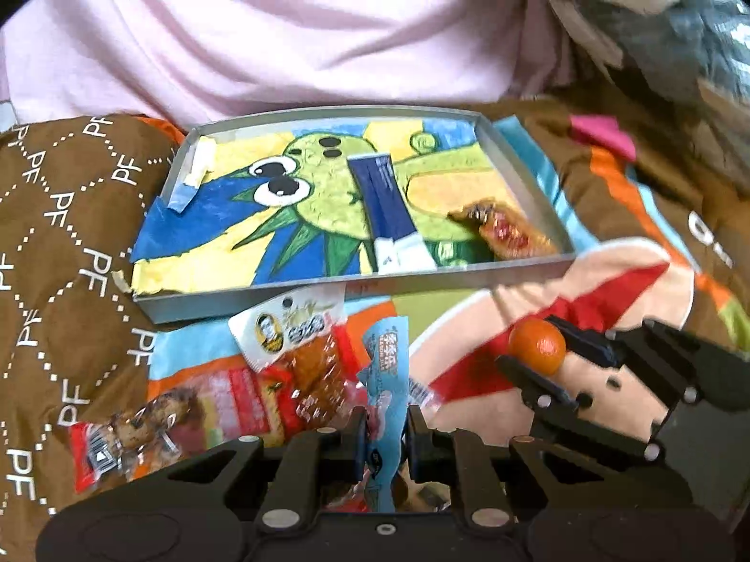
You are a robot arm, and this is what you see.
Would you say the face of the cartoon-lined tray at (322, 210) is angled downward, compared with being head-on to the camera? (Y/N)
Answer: N
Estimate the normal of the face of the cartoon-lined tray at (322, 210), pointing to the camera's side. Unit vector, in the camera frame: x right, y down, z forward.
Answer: (0.06, -0.58, -0.81)
